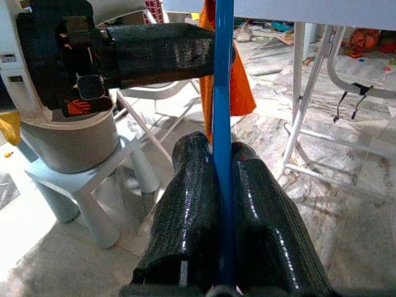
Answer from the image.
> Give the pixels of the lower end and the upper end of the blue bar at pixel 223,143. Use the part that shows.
226,286 and 220,0
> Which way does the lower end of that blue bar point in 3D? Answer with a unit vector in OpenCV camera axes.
x=-0.03, y=0.89, z=-0.45
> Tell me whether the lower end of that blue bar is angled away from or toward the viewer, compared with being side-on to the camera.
toward
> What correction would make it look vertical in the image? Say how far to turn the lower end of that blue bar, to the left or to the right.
turn it 1° left
